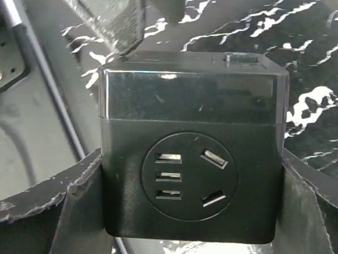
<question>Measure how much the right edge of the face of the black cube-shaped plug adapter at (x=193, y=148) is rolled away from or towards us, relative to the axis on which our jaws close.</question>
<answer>2 deg towards</answer>
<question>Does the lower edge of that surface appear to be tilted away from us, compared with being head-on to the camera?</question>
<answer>yes</answer>
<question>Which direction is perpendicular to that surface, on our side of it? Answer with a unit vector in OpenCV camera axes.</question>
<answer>(-0.12, 0.31, -0.94)</answer>
